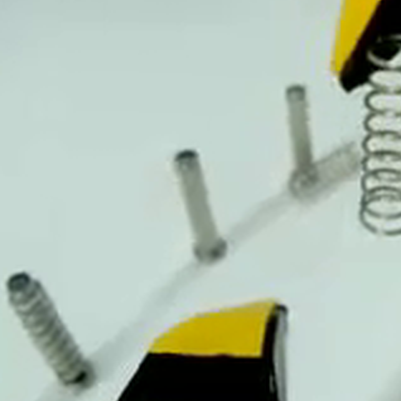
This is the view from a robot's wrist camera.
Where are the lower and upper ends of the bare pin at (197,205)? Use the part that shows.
(212,261) and (183,149)

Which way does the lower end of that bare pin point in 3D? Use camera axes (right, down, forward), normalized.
x=0.18, y=0.79, z=0.59

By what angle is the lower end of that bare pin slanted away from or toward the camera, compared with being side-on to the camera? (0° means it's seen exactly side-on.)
37 deg away from the camera

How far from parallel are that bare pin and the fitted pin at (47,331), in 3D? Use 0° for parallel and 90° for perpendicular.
1 deg

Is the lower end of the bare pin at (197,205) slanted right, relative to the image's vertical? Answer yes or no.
yes

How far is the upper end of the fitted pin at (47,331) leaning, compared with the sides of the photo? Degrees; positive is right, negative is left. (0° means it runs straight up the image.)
-31

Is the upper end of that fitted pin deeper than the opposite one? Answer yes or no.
no

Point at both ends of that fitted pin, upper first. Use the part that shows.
(15,273) and (82,386)

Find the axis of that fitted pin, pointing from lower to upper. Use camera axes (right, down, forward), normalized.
x=-0.18, y=-0.80, z=-0.57

